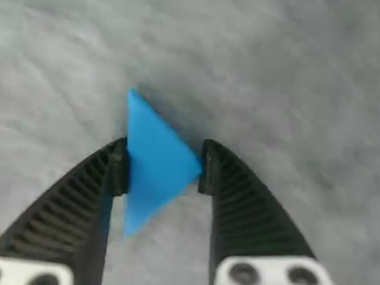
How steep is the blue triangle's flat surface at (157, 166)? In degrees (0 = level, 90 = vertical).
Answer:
9°.
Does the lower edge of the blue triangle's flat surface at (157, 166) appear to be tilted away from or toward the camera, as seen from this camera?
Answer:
Away.
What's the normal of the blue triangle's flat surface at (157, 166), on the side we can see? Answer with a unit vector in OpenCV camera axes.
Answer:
[-0.02, 0.34, -0.94]
